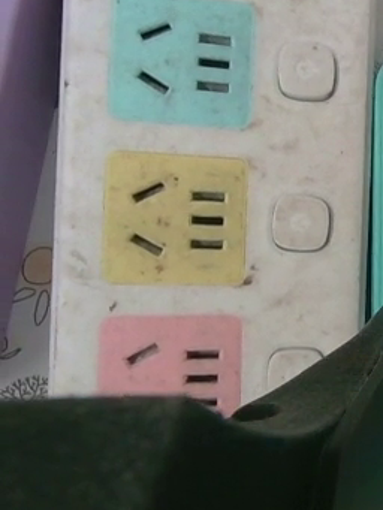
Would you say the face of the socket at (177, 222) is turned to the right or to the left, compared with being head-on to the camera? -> left
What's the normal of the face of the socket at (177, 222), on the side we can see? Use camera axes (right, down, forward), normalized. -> (-0.16, 0.03, -0.99)
